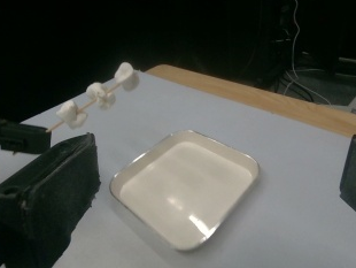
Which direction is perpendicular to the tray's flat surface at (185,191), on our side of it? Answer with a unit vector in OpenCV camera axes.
(-0.16, -0.79, -0.60)
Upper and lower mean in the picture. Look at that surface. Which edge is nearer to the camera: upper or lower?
lower
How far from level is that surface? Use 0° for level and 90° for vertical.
0 degrees
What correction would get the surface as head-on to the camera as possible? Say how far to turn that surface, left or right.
turn it 11 degrees right
